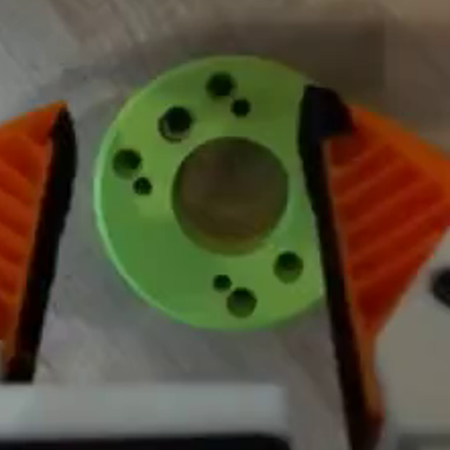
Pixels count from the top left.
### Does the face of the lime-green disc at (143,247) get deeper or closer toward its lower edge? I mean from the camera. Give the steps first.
Normal (right, down, forward): [0.03, 0.14, -0.99]
Result: Deeper.

